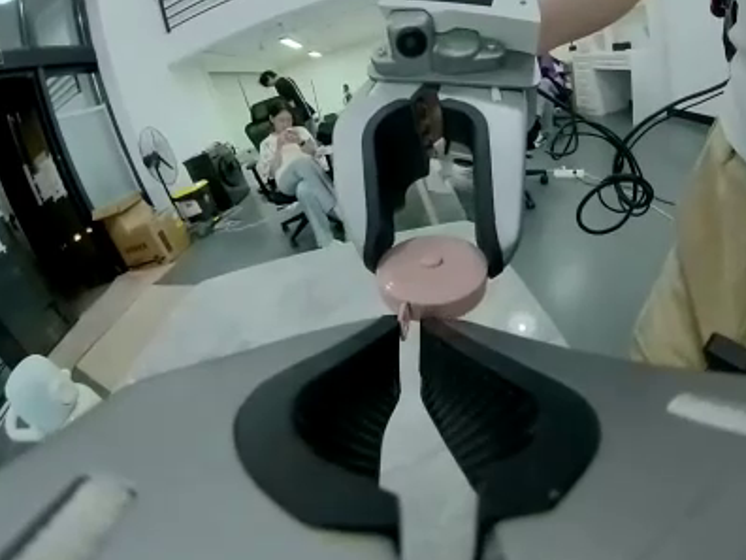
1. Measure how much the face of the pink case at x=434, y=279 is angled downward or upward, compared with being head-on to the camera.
upward by 39 degrees
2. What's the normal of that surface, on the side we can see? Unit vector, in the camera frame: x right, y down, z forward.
(-0.23, -0.63, -0.74)
